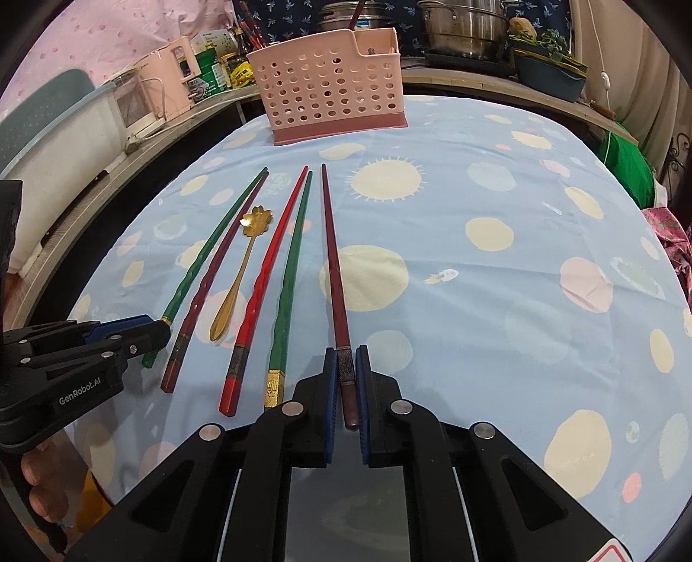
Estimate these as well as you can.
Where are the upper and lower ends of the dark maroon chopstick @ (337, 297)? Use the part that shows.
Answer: (323, 164) and (353, 431)
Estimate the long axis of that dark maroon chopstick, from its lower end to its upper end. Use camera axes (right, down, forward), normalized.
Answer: (-0.11, -0.75, 0.65)
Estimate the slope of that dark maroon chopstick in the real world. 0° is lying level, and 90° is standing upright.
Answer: 1 deg
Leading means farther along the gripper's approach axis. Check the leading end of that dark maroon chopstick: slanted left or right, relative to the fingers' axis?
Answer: Left
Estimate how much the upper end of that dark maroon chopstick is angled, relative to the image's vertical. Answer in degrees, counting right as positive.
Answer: -7
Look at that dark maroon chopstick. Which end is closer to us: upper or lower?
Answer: The lower end
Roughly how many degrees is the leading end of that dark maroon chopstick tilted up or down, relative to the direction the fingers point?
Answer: Up by 36 deg
